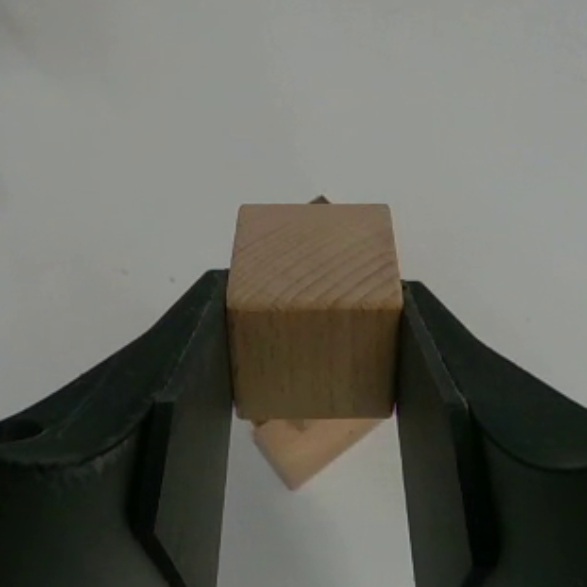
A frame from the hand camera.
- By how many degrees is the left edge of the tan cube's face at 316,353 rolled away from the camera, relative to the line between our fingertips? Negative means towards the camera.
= 1
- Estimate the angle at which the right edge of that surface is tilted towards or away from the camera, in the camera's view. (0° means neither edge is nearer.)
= Towards by 1 degree.
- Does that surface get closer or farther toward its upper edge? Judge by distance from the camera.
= Closer.
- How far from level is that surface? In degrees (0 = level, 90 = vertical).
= 73 degrees.
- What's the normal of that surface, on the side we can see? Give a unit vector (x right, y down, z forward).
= (-0.04, 0.67, -0.74)
